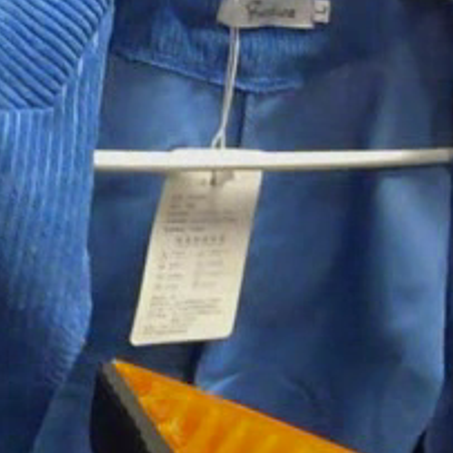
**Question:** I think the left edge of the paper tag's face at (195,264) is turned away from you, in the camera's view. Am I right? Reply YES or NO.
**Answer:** NO

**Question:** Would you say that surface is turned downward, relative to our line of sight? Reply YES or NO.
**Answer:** YES

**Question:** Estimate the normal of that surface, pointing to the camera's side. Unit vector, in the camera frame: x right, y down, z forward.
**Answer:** x=0.47, y=0.34, z=-0.81

